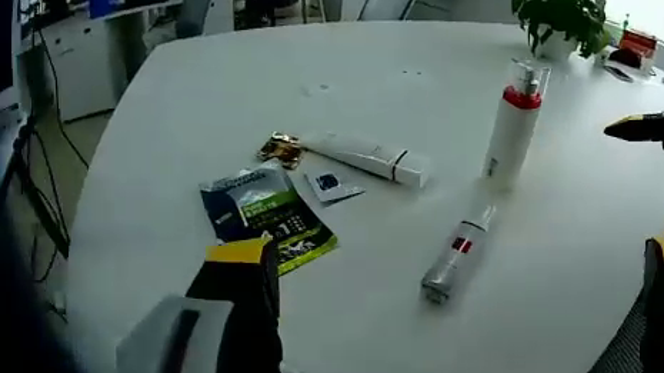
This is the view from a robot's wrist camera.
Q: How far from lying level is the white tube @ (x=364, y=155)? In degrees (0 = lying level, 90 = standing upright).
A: 7 deg.
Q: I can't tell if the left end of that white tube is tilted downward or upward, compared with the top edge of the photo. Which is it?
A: Upward.
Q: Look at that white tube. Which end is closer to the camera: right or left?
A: The right end.
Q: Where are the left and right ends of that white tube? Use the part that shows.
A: (x=302, y=135) and (x=428, y=173)
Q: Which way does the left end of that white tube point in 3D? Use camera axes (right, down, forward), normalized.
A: (-0.77, -0.28, 0.57)
